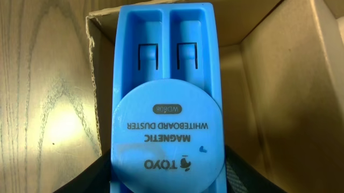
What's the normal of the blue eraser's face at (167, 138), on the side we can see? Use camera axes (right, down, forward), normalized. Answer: x=0.00, y=-0.16, z=-0.99
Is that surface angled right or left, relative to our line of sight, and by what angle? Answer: 1 degree left
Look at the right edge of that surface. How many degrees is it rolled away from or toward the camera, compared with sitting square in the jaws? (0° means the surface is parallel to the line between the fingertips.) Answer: 0 degrees
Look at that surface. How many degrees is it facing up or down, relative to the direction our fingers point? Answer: 34 degrees up
